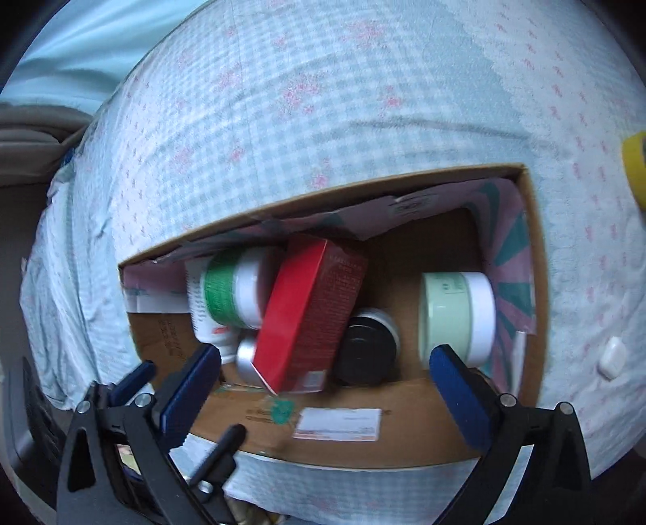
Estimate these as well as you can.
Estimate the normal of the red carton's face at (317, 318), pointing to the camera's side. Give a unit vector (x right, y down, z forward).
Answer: (0.59, 0.18, -0.78)
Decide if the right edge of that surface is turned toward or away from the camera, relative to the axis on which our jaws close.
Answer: away from the camera
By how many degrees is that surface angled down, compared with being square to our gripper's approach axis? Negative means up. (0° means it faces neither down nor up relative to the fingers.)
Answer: 1
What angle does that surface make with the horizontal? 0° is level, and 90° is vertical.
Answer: 55 deg
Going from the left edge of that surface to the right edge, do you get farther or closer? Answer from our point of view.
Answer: farther
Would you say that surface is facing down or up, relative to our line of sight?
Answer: down
